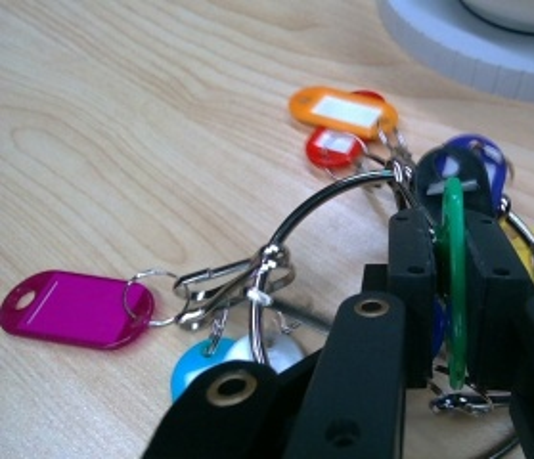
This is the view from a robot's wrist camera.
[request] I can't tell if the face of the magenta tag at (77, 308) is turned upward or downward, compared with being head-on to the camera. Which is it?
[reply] Up.
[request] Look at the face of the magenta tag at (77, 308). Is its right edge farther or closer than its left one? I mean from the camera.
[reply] Closer.
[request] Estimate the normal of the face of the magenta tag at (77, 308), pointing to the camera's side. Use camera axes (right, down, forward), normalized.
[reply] x=-0.26, y=-0.50, z=-0.83
